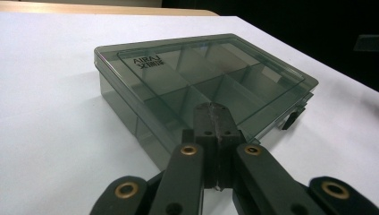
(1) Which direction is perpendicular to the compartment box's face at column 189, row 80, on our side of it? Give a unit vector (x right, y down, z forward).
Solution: x=0.25, y=-0.74, z=-0.62
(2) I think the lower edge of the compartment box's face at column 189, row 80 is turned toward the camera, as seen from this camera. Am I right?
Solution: yes
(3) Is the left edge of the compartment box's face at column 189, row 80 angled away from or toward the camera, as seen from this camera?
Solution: toward the camera
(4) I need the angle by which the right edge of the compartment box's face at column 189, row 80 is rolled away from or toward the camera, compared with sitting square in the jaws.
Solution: 14 deg away from the camera
